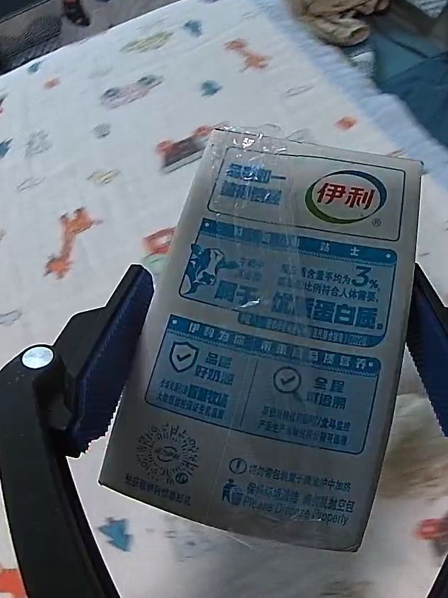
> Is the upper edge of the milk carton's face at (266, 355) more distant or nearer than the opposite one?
More distant.
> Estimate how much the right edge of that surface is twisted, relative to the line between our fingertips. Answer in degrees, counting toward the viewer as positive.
5
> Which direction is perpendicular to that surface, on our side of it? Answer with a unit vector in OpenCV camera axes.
[-0.16, -0.28, -0.95]
